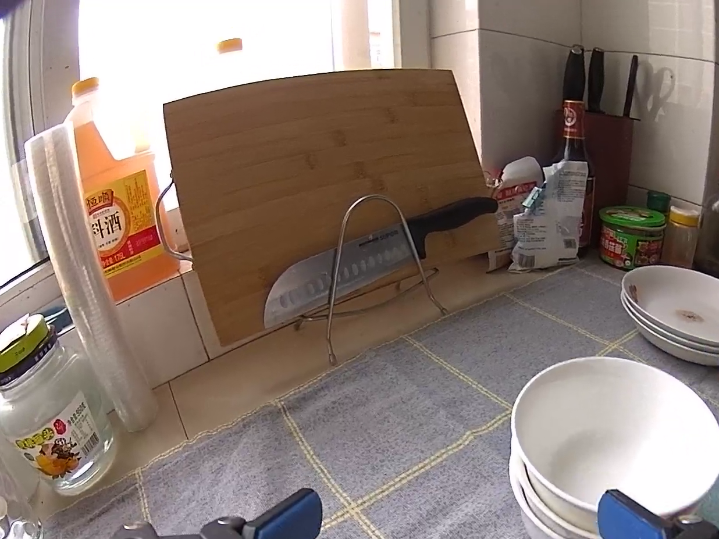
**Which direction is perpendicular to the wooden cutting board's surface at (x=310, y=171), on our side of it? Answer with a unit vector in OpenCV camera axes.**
(0.40, -0.13, -0.91)

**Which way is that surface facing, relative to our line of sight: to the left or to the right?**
to the right

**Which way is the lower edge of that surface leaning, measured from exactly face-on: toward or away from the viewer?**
toward the viewer

